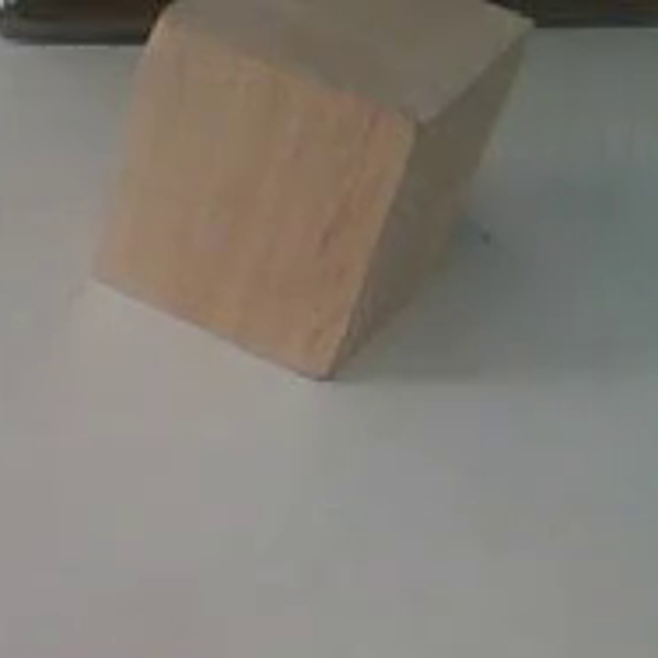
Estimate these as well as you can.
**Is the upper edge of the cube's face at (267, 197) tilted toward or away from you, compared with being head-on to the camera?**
toward

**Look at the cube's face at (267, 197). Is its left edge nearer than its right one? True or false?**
false

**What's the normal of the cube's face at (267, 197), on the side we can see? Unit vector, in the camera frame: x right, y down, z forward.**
x=-0.28, y=0.31, z=-0.91

